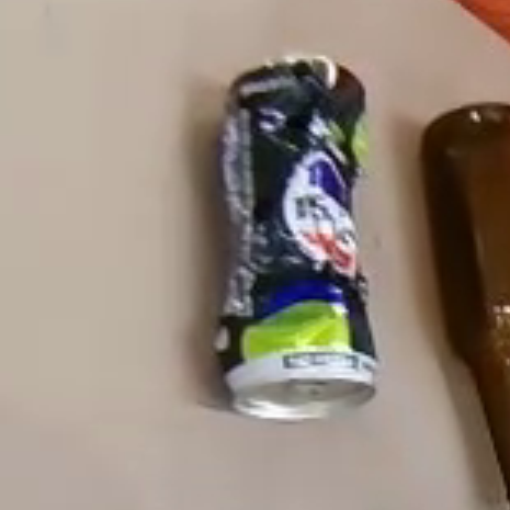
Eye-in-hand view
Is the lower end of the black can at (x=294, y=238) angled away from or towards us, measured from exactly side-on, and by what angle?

22 deg towards us

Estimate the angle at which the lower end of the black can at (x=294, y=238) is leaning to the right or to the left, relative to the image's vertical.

0 deg

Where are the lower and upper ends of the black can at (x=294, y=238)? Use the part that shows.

(x=298, y=419) and (x=298, y=57)

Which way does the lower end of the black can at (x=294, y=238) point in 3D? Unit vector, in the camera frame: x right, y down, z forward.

x=0.02, y=0.93, z=-0.35

